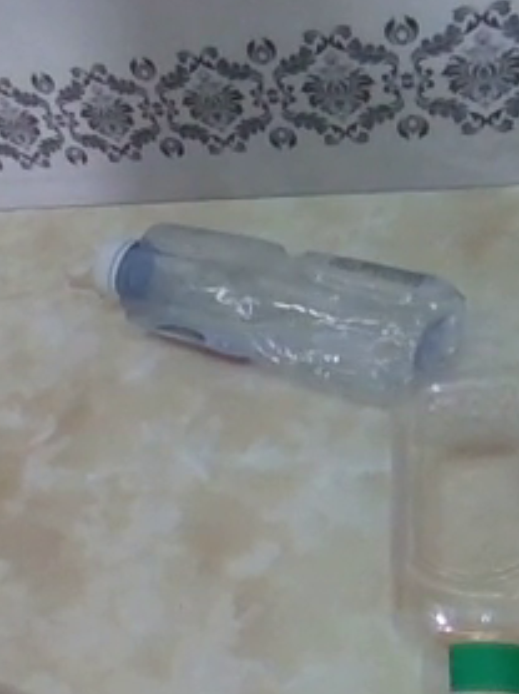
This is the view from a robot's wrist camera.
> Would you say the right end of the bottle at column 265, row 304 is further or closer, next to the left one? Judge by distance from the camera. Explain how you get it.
Ends: right column 453, row 358; left column 97, row 257
Axis, left to right (right, down, forward): [0.84, 0.32, -0.45]
Result: closer
